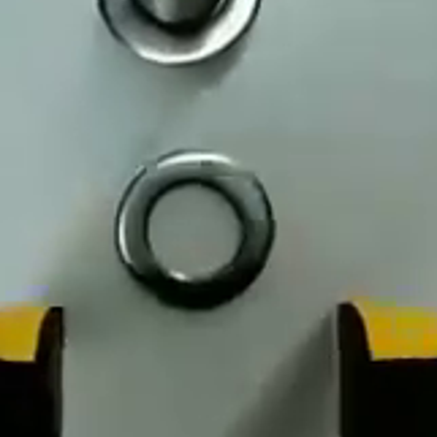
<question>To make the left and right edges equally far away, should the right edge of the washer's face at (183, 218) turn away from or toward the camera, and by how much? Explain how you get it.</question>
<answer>Normal (right, down, forward): [0.06, 0.08, -1.00]
Result: 0 degrees</answer>
